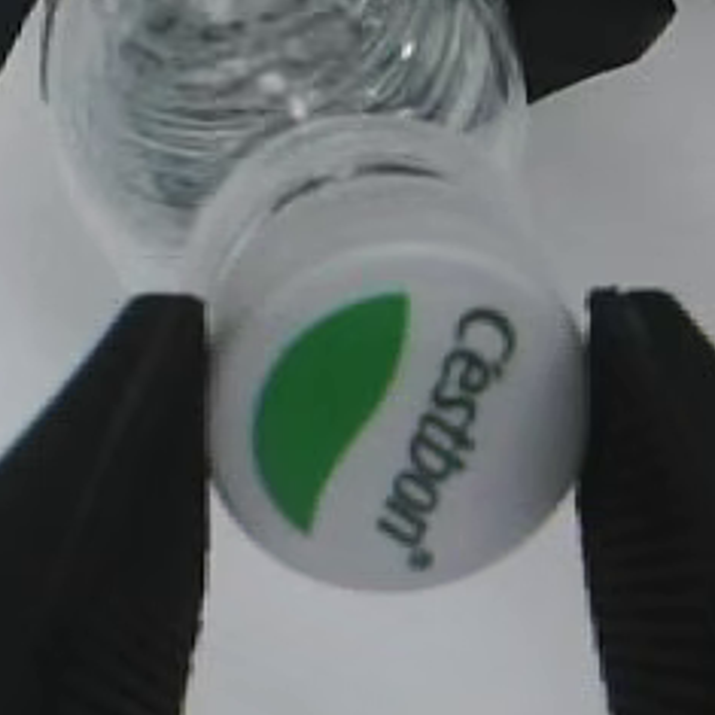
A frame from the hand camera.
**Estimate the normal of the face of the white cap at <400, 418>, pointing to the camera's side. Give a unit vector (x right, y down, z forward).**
x=0.06, y=0.40, z=-0.91

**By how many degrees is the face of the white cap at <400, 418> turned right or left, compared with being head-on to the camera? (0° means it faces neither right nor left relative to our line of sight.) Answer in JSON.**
{"direction": "right", "degrees": 6}

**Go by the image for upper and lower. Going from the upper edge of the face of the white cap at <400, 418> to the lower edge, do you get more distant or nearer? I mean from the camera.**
More distant

